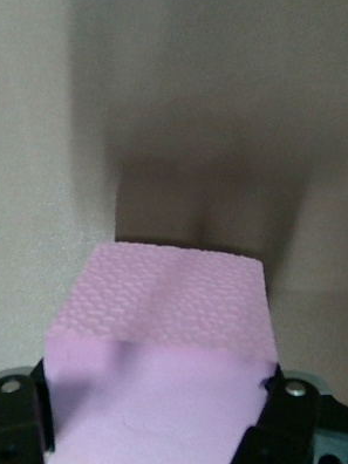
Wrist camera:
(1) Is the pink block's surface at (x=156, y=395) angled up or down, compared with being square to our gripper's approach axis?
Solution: down
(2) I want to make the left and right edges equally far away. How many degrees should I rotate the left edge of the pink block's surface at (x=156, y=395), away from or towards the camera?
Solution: turn it 8 degrees towards the camera
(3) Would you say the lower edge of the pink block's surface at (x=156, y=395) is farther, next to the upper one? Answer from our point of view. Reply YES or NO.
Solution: YES
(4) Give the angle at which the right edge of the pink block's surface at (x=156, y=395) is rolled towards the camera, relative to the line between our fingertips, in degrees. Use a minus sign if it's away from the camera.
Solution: 2
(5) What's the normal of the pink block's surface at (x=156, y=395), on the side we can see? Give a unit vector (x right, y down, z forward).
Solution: (-0.07, 0.35, -0.93)
